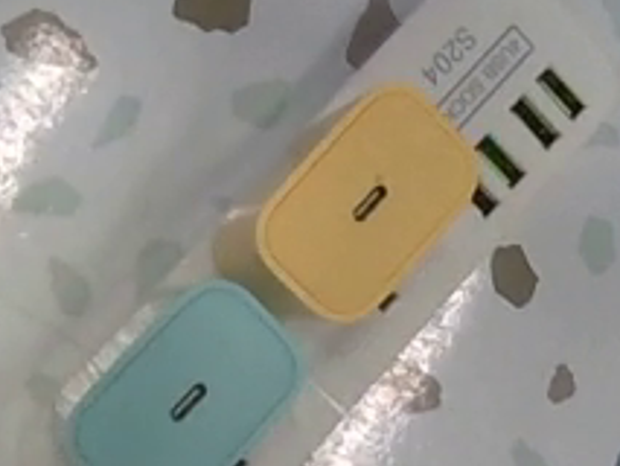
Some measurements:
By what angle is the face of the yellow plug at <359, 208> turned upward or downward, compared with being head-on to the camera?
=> up by 5°
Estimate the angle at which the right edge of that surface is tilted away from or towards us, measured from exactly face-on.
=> away by 18°
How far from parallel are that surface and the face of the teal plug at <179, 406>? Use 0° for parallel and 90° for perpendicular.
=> 2°
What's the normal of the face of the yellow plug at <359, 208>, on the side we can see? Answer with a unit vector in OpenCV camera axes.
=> x=0.27, y=-0.07, z=-0.96
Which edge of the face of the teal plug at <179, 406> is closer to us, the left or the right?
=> left
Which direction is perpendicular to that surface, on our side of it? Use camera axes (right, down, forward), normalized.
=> x=0.25, y=-0.10, z=-0.96
